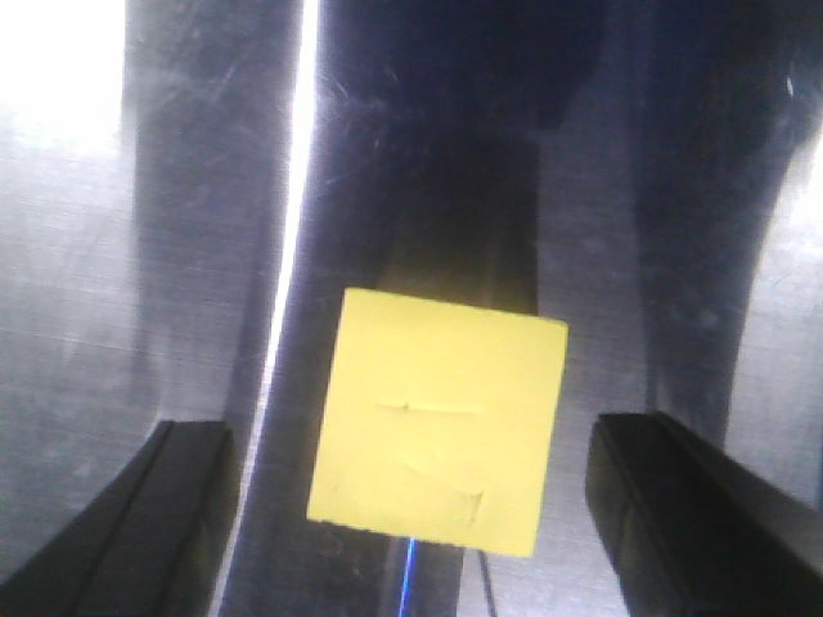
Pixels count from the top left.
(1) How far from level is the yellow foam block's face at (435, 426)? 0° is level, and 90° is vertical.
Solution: 1°
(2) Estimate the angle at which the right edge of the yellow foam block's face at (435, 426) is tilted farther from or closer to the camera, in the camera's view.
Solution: closer by 4°
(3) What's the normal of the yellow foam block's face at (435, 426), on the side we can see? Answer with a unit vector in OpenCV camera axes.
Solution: x=-0.11, y=-0.04, z=-0.99
